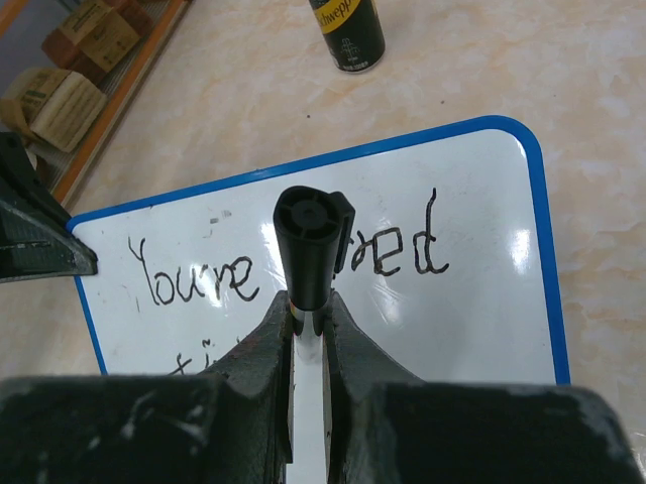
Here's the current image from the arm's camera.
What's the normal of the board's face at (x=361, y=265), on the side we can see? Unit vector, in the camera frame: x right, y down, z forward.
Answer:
x=-0.37, y=0.18, z=-0.91
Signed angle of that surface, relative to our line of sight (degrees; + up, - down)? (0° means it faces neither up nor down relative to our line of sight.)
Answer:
-14
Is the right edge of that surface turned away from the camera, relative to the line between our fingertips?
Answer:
no
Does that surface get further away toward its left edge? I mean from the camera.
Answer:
yes
